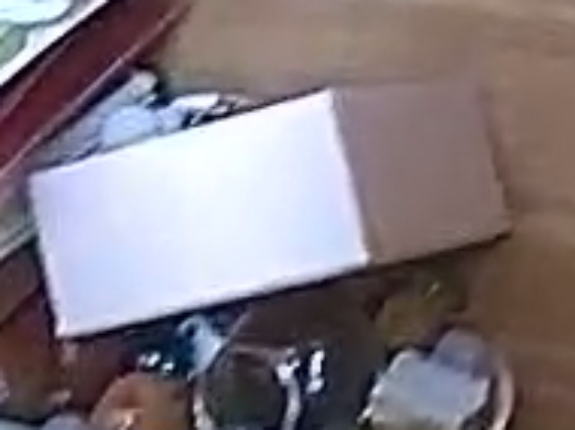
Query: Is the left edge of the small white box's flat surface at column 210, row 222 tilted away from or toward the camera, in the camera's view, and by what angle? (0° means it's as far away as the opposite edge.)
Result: Away from the camera by 30 deg
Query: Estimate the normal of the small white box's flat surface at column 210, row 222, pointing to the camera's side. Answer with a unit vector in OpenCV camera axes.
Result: x=-0.46, y=0.16, z=-0.88
